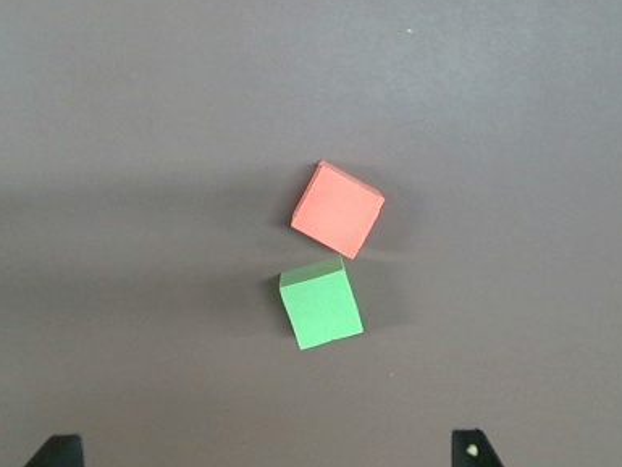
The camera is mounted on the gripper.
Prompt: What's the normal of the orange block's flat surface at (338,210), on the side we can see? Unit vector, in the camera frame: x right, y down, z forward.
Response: [-0.01, 0.17, -0.98]

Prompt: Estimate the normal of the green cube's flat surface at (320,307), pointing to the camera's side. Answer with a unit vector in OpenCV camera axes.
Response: [-0.02, 0.19, -0.98]

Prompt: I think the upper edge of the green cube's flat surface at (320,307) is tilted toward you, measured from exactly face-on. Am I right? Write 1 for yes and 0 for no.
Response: 1

